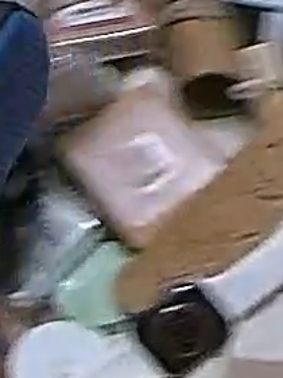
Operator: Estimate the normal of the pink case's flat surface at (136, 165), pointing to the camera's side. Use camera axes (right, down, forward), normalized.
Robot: [-0.11, -0.34, -0.94]
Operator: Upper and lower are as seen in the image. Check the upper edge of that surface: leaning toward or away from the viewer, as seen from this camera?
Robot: Away from the viewer.
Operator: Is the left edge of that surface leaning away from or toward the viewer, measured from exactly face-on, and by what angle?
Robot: Away from the viewer by 7°.
